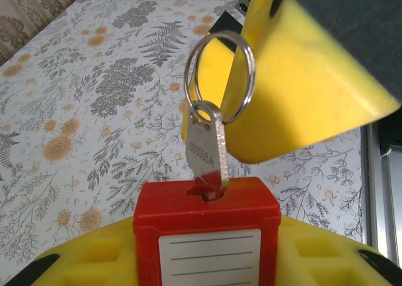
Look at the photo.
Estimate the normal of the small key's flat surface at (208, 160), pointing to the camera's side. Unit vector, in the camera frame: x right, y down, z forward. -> x=-0.89, y=-0.03, z=-0.45
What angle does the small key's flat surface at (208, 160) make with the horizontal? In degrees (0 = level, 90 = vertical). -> 61 deg.
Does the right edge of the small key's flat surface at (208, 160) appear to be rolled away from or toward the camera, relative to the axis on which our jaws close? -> Toward the camera.
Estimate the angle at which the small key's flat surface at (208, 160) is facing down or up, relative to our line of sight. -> 0 deg.
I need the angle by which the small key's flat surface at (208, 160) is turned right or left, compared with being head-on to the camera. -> 62 deg left.
